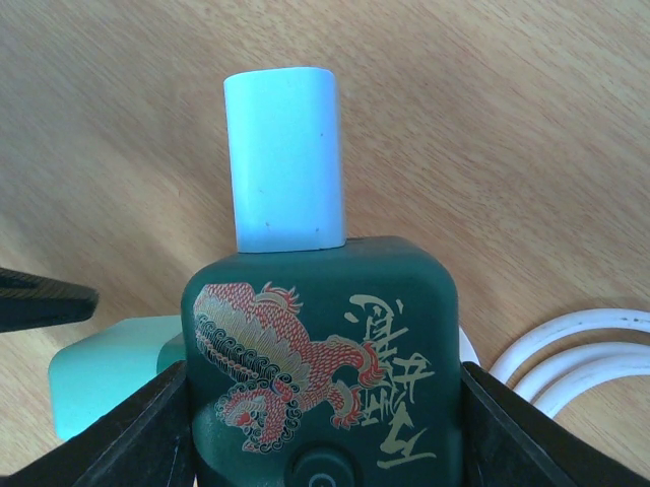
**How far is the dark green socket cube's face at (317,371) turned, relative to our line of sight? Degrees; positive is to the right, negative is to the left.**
-5

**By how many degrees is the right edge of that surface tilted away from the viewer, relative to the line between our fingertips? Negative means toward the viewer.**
-4

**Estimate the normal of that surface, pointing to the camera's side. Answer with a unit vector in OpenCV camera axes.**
(-0.06, 0.05, -1.00)

